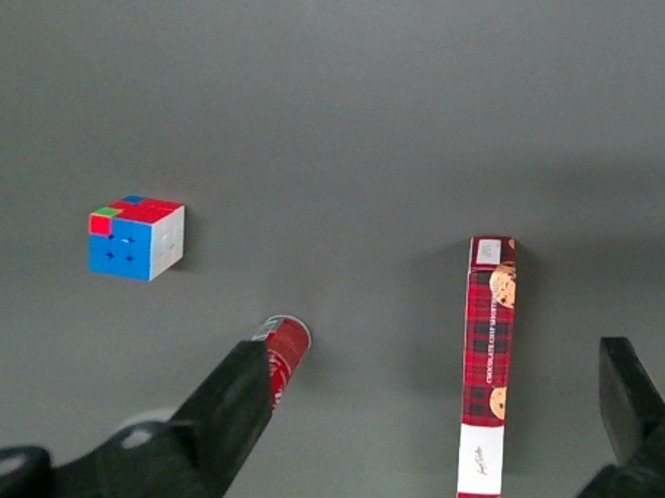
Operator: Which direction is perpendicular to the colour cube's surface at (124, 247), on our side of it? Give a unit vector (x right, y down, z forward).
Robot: x=-0.28, y=0.32, z=-0.91
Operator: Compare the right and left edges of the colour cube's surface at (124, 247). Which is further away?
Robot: left
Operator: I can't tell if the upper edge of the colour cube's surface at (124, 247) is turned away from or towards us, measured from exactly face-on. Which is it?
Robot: towards
